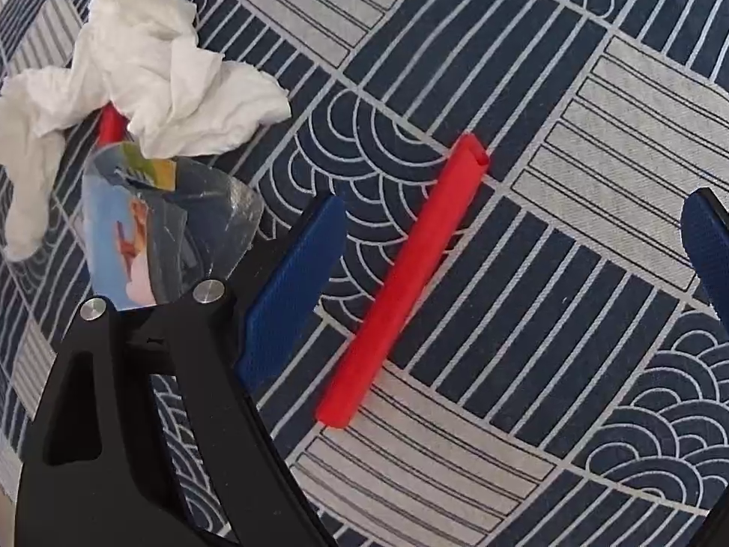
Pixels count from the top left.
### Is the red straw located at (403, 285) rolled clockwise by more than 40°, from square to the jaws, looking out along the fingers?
No.

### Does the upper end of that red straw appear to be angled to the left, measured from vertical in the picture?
No.

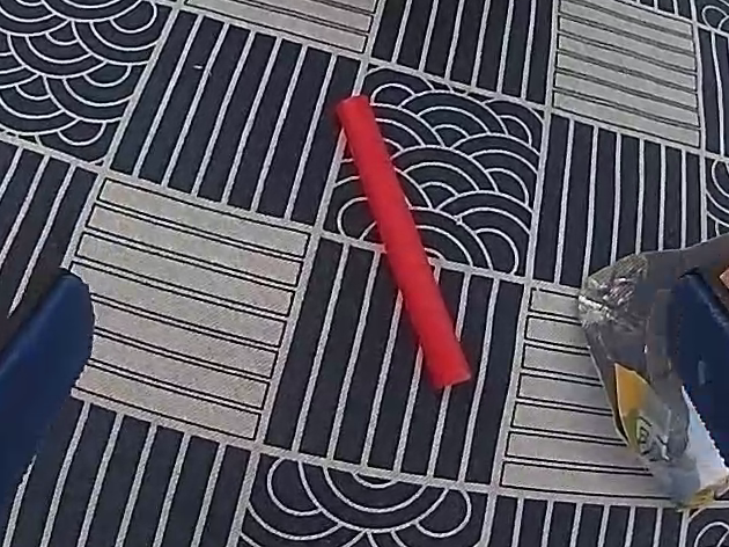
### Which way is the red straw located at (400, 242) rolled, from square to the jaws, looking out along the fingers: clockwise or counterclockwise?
CCW.

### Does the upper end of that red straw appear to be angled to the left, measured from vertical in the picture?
Yes.

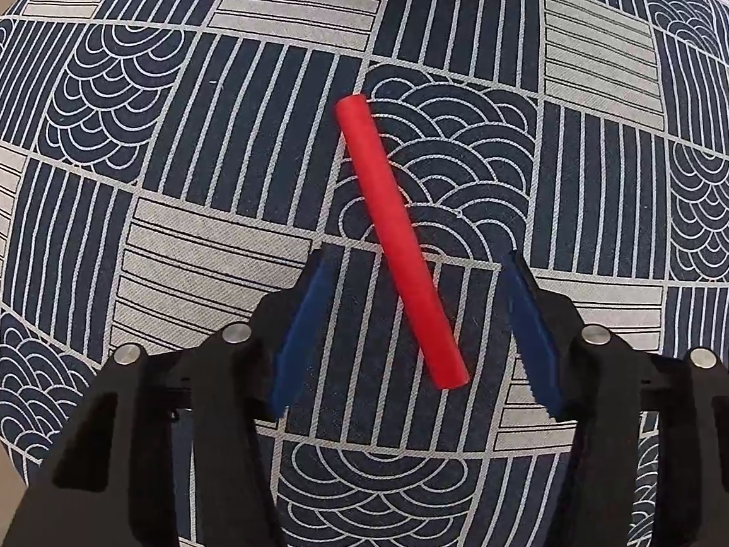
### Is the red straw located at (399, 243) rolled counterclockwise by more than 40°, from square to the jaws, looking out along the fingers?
No.

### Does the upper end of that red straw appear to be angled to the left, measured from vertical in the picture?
Yes.

